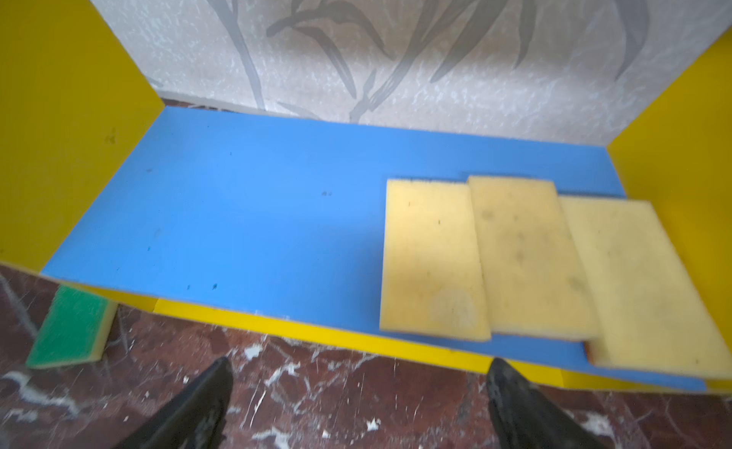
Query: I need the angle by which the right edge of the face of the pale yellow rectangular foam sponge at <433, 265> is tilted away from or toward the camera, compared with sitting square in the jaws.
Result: 1° toward the camera
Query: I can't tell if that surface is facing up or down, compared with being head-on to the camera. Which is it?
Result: up
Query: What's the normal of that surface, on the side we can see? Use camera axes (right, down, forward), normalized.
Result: [0.02, -0.48, -0.88]
